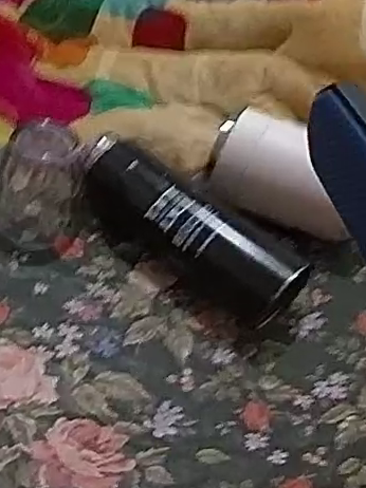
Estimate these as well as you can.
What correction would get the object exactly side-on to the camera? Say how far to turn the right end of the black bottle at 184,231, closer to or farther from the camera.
turn it farther from the camera by 21°

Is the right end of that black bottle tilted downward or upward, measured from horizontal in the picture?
down

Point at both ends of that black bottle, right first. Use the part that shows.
292,304 and 77,153

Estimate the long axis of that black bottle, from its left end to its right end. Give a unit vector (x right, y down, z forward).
(0.75, 0.57, -0.34)

